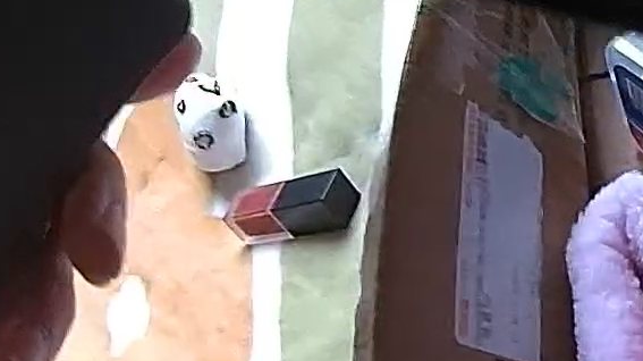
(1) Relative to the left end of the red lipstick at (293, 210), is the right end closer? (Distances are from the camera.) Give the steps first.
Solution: Ends: right (361, 196); left (226, 224)
Axis, left to right (right, down, forward): x=0.72, y=-0.15, z=-0.67
Result: Yep.
